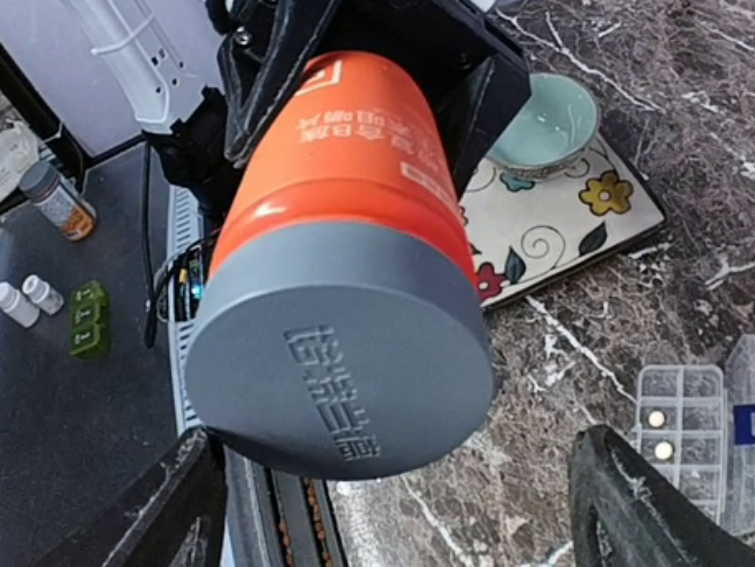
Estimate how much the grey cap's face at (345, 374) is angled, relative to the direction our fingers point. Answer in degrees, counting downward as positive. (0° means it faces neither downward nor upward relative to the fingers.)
1

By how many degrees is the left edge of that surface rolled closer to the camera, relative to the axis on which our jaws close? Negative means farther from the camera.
3

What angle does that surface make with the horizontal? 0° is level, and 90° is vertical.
71°

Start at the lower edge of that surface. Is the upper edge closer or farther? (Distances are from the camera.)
closer

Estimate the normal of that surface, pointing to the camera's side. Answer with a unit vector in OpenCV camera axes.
x=0.03, y=0.62, z=-0.79

